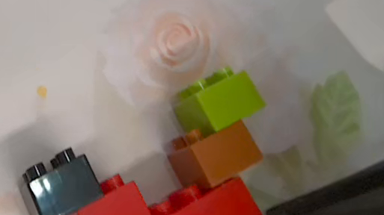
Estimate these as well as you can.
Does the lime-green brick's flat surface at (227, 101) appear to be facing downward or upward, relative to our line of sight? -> up
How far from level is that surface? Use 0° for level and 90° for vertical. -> 4 deg
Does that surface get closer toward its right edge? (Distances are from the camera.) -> nope
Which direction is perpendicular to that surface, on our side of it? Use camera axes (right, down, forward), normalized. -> [0.41, -0.19, -0.89]
